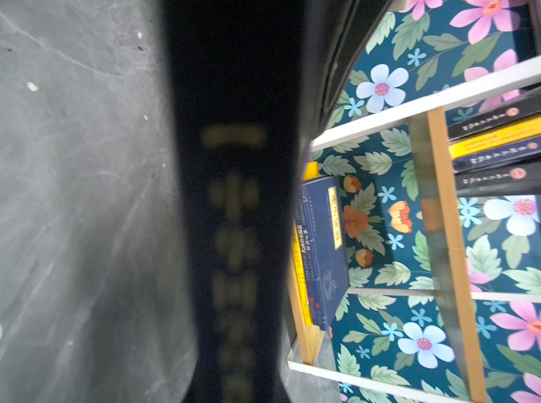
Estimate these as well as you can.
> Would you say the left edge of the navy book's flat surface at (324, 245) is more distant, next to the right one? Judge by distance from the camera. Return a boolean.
false
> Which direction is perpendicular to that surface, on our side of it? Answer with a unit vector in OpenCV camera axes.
[0.83, -0.07, -0.55]
